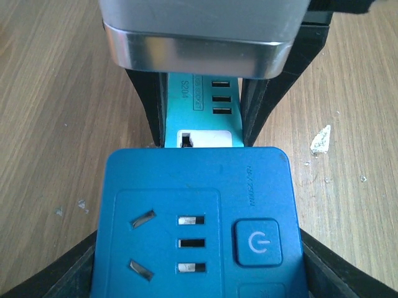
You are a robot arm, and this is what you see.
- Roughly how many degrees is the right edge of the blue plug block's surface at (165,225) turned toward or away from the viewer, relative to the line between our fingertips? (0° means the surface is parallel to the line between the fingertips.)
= 1° away
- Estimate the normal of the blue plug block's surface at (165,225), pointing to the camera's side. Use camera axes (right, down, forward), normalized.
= (0.02, -0.37, -0.93)
